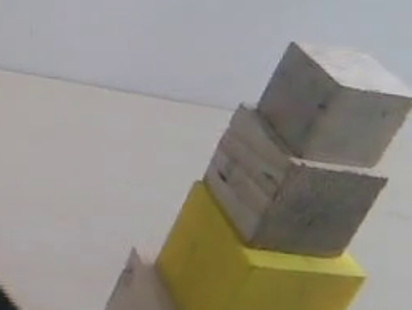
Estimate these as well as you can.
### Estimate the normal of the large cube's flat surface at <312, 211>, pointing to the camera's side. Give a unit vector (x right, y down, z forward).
(0.34, 0.57, -0.75)

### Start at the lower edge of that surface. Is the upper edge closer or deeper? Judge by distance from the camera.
closer

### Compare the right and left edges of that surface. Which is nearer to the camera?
left

